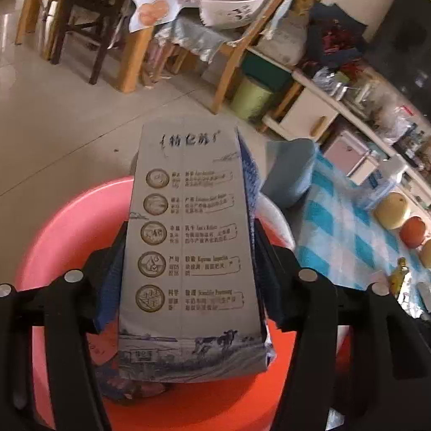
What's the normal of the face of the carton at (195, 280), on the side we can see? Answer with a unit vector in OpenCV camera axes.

(-0.04, -0.45, -0.89)

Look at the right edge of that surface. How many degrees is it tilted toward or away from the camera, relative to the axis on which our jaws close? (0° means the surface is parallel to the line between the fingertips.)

8 deg toward

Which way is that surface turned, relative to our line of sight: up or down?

up

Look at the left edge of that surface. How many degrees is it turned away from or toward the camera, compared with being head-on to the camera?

6 deg away

